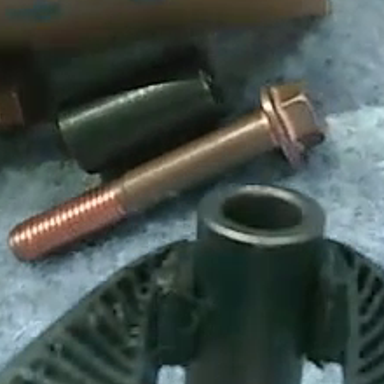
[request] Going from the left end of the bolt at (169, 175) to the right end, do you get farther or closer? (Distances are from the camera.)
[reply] closer
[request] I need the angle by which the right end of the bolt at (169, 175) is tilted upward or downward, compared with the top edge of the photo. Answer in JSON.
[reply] {"direction": "up", "degrees": 25}
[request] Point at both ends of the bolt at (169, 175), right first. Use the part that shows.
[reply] (314, 106) and (12, 250)
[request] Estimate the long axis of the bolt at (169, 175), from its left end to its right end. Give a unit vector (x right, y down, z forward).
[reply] [0.87, -0.41, -0.29]
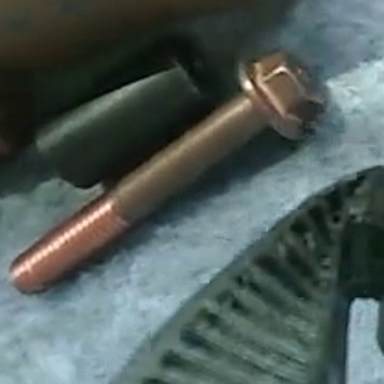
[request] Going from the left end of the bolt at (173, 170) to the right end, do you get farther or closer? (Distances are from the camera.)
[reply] closer
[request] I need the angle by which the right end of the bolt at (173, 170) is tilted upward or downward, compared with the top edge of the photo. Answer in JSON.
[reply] {"direction": "up", "degrees": 37}
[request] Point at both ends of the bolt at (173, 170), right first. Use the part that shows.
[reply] (309, 68) and (16, 289)
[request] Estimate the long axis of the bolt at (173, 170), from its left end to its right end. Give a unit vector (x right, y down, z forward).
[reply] [0.71, -0.55, -0.45]
